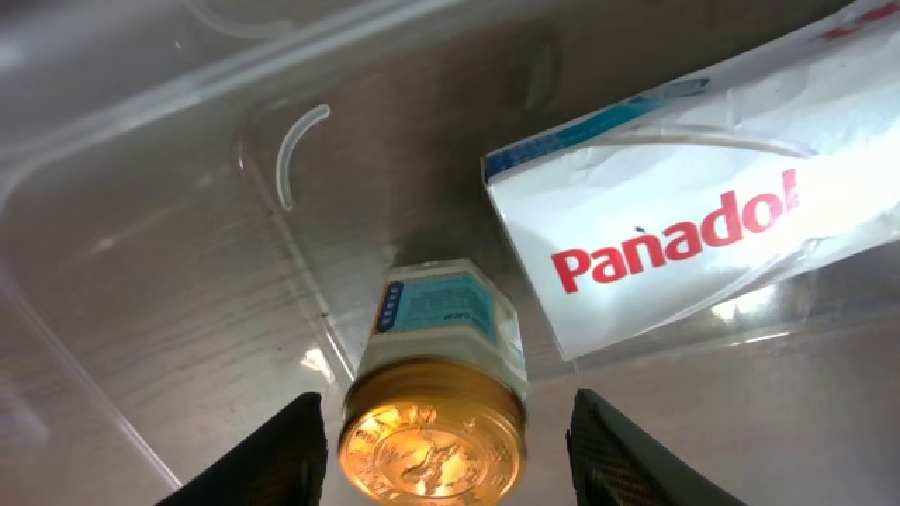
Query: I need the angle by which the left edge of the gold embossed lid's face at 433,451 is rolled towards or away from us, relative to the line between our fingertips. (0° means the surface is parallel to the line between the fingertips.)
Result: 5 degrees away from us
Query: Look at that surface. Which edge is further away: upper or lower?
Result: the lower edge
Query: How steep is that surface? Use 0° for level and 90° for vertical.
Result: 6 degrees
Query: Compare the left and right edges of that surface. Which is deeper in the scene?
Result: the left edge
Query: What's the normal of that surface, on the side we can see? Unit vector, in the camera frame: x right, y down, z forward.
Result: [-0.09, 0.35, -0.93]
